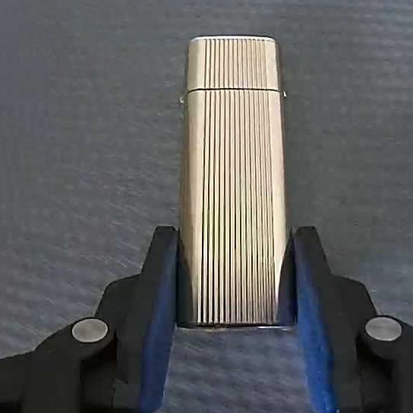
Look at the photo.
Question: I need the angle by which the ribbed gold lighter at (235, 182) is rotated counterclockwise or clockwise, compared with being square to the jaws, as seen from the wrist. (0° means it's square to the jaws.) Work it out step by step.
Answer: Ends: upper (232, 35); lower (237, 328)
Axis, lower to upper (right, down, forward): (0.00, -0.97, 0.24)
Fingers: (0.06, -0.42, 0.90)
Result: counterclockwise by 1°

